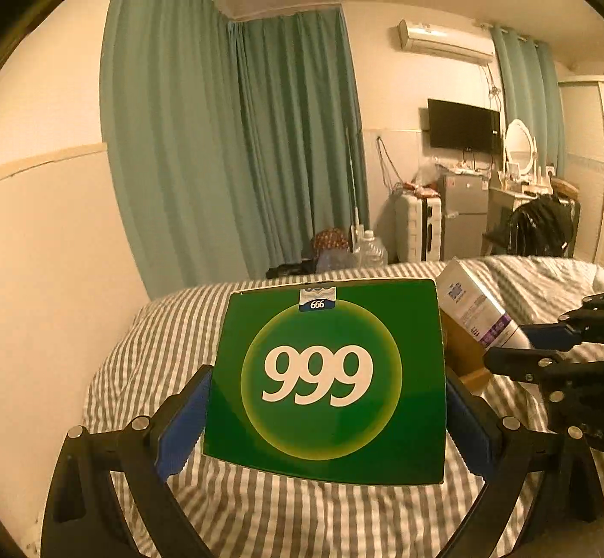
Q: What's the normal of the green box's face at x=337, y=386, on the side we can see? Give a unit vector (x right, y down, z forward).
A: x=-0.31, y=-0.49, z=-0.82
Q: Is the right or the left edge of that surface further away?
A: Left.
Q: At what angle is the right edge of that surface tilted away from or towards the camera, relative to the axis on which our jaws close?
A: Towards by 15°.
